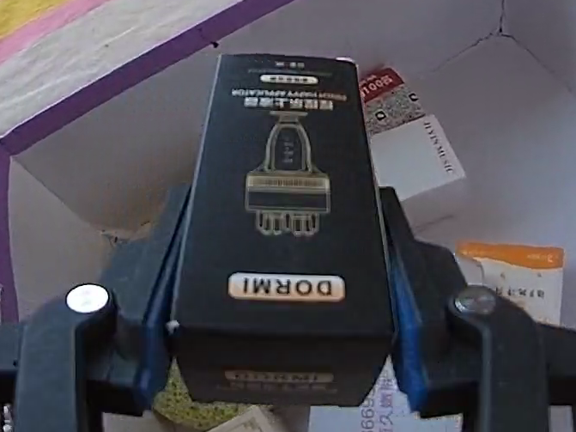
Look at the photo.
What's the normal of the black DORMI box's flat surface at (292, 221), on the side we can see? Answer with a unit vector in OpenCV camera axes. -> (0.05, -0.64, -0.76)
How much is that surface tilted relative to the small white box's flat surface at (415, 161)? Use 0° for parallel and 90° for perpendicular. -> 23 deg
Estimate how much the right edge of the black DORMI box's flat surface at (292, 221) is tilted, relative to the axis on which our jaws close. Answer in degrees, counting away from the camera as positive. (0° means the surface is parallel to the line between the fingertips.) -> 3
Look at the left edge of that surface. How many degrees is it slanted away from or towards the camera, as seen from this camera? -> towards the camera by 4 deg
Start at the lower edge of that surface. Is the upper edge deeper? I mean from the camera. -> yes
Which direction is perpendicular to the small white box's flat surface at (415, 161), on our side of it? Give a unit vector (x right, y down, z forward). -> (-0.24, -0.40, -0.88)
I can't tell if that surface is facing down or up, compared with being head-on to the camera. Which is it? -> up
